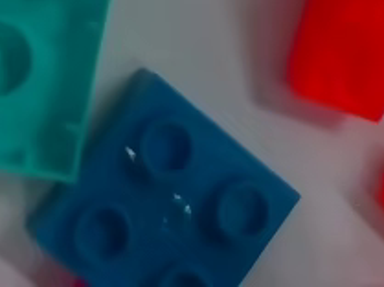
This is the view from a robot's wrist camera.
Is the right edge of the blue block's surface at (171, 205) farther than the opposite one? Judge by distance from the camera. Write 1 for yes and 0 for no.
1
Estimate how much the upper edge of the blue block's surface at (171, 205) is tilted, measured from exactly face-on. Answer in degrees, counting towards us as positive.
10
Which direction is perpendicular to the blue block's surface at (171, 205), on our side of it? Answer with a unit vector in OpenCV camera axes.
[0.23, 0.12, -0.97]
